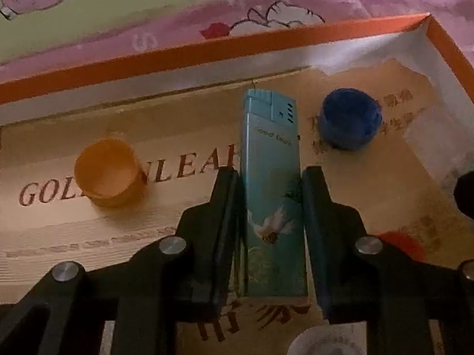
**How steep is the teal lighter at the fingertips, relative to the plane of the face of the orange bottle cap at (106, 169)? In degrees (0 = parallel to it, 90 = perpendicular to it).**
8°

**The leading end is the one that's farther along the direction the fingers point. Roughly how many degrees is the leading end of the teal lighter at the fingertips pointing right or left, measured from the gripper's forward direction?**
2° left

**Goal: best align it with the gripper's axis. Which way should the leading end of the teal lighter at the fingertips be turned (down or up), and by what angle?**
turn it 36° down

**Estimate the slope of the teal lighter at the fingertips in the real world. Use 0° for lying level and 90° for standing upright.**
0°

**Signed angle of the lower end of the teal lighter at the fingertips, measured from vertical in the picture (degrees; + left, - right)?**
-2

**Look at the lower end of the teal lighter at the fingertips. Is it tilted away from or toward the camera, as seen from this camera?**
toward the camera

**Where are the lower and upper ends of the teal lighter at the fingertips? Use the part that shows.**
(275, 304) and (269, 89)

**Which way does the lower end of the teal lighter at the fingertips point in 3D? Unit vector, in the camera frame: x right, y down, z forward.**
(-0.03, 0.91, -0.41)

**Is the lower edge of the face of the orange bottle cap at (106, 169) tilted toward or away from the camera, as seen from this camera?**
toward the camera

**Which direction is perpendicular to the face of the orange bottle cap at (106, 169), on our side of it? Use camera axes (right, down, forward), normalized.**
(0.10, -0.28, -0.96)

